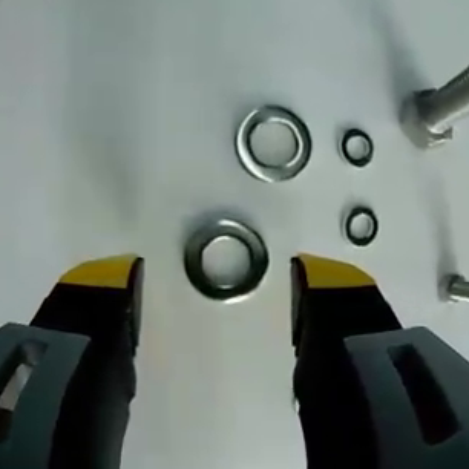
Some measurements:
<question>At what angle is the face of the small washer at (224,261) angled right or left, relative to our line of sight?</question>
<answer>2° right</answer>
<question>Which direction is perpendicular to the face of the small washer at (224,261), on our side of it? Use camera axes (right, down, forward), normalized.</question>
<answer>[0.06, 0.02, -1.00]</answer>
